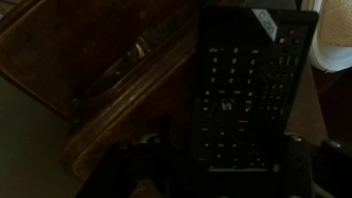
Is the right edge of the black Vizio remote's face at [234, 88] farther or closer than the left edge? farther
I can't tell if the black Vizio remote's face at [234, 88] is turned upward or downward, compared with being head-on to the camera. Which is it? downward
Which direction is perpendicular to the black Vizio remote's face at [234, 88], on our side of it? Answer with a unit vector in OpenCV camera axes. x=0.08, y=0.44, z=-0.89
